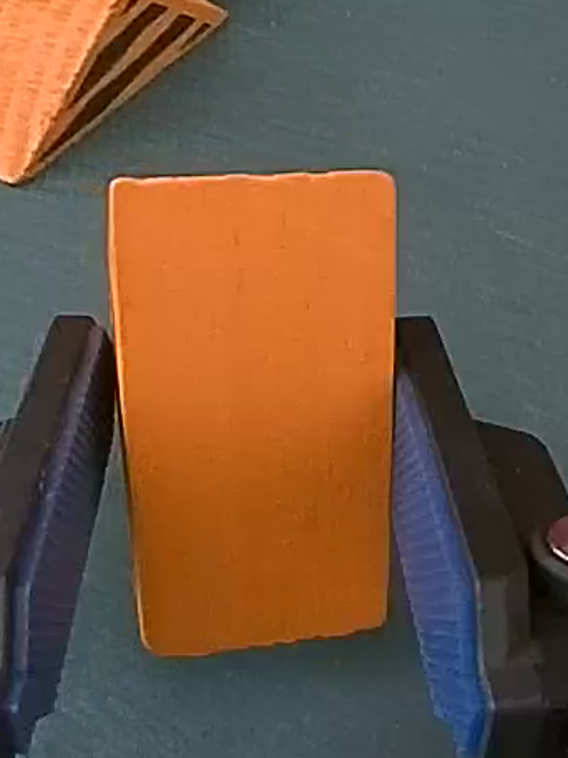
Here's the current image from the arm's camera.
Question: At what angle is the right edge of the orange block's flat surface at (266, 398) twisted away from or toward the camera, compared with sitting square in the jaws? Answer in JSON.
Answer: {"direction": "away", "degrees": 9}

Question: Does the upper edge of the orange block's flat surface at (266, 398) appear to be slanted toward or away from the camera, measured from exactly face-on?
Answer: Toward.

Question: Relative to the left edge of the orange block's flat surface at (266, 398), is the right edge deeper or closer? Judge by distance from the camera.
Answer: Deeper.

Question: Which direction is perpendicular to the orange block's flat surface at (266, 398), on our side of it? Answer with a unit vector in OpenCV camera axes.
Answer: x=0.19, y=0.39, z=-0.90

